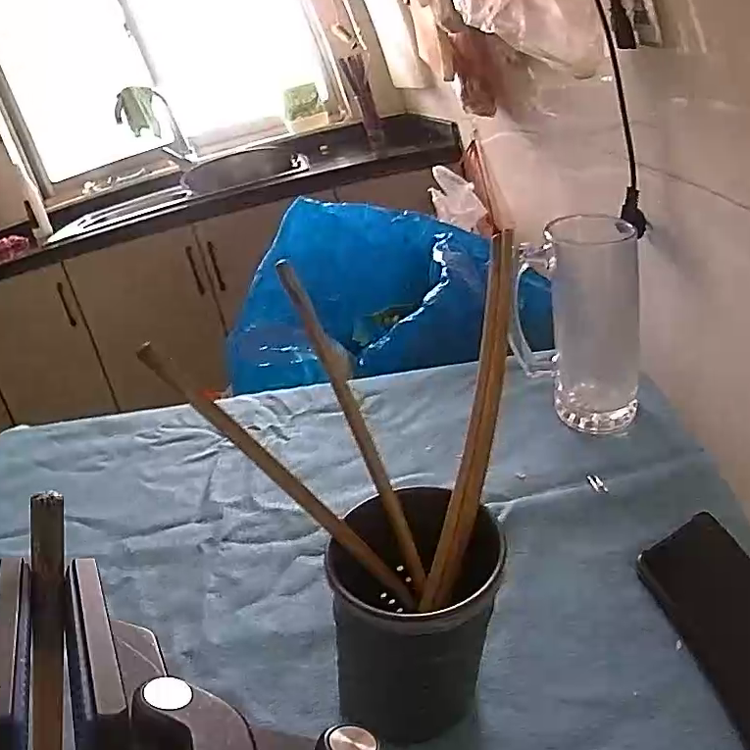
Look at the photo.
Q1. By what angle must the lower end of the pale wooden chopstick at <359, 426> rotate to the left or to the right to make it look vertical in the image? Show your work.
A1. Ends: lower <423, 599>; upper <278, 261>
Result: Turn it left by 23°

